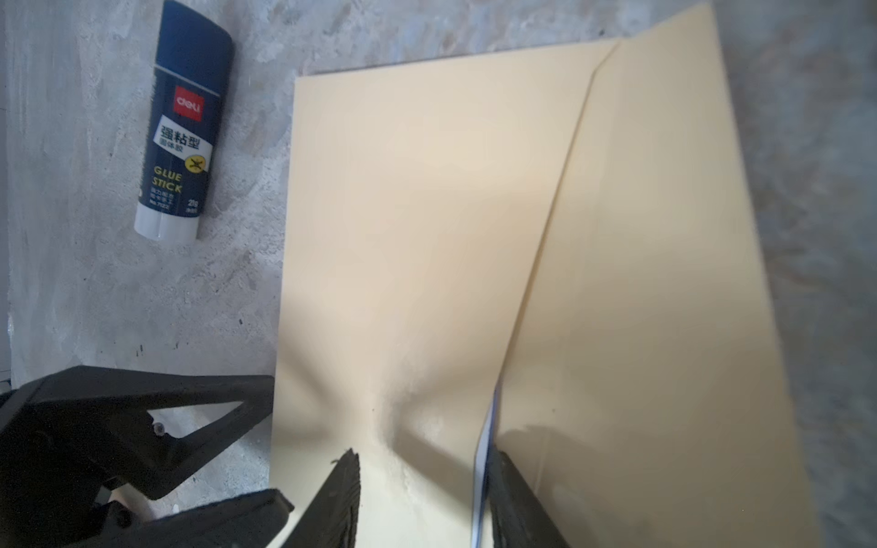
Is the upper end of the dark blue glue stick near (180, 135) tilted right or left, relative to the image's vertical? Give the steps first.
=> Ends: upper (200, 14); lower (162, 241)
Result: right
